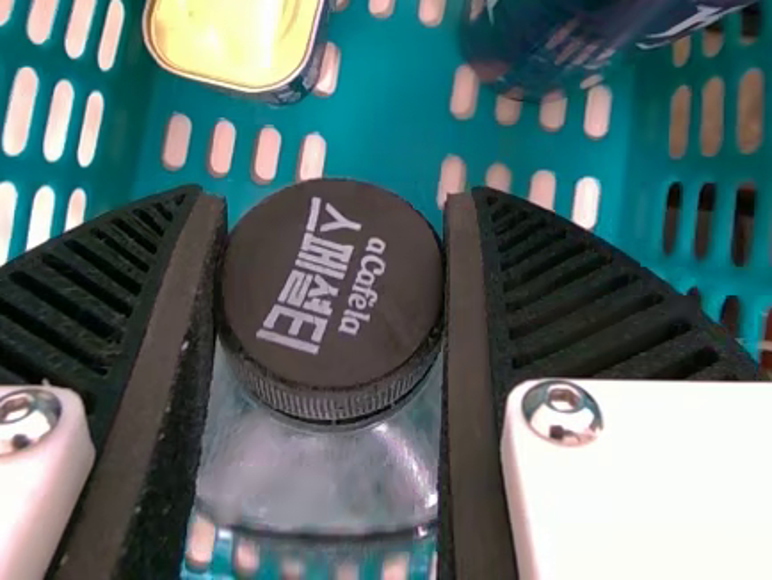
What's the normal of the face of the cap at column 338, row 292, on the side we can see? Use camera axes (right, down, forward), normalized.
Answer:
x=-0.01, y=-0.40, z=-0.91
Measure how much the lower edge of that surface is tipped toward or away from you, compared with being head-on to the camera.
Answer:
24 degrees toward.
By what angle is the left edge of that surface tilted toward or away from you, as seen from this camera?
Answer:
4 degrees away.
